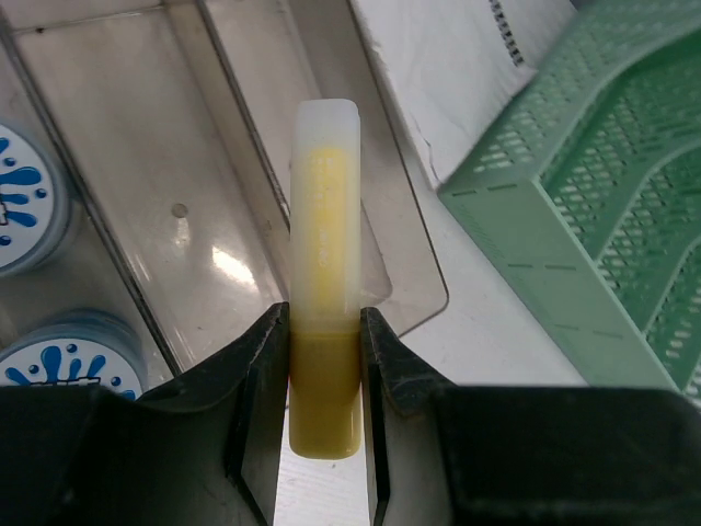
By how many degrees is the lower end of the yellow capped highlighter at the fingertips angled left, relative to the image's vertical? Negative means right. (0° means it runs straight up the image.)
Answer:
0
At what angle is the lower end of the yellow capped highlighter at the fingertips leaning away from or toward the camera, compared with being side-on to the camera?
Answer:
Toward the camera by 3°.
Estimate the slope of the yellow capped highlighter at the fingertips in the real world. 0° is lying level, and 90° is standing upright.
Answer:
7°.
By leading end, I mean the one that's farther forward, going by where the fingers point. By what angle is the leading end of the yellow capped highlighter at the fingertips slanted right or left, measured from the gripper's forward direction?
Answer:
0°.
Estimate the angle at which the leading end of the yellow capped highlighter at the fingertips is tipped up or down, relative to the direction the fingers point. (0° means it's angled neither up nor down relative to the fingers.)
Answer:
Up by 35°.
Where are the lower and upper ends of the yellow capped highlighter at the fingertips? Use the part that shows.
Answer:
(324,459) and (324,98)
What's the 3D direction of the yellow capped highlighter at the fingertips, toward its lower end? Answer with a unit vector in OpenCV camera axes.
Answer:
(0.00, 1.00, -0.08)
